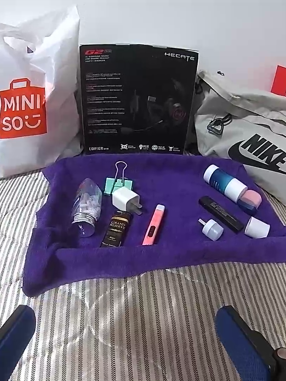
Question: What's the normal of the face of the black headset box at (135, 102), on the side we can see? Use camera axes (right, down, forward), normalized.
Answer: (0.11, 0.59, -0.80)

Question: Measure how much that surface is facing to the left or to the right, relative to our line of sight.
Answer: Right by 6°

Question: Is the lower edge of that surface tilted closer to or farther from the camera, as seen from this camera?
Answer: Farther

